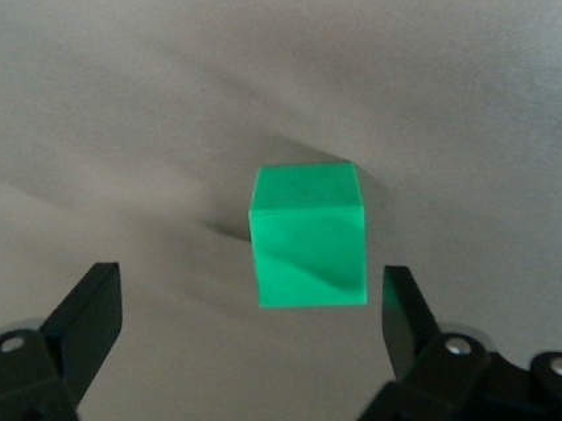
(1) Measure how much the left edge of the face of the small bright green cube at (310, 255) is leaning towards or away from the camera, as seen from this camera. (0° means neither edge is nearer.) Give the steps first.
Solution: Normal (right, down, forward): (-0.07, 0.43, -0.90)
Result: 1° away from the camera.
